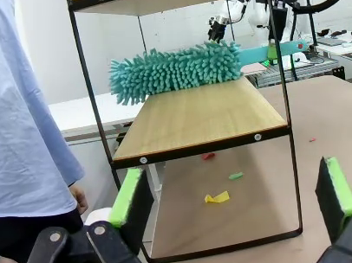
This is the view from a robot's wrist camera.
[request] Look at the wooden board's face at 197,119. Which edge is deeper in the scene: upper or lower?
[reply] The upper edge
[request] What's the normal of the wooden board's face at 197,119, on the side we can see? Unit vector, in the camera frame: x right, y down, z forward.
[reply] [-0.21, -0.92, -0.33]
